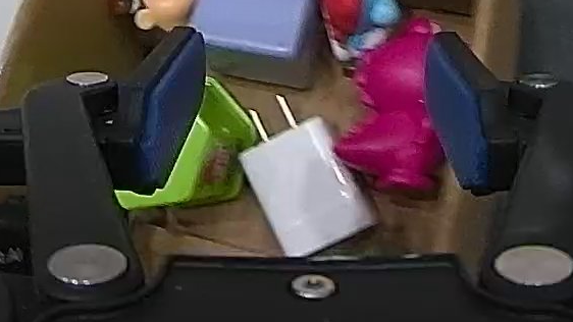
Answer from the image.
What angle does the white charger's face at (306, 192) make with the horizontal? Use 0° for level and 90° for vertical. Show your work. Normal (right, down, forward): x=-0.32, y=-0.03, z=-0.95
Up: x=-0.27, y=-0.11, z=-0.96
Result: 5°
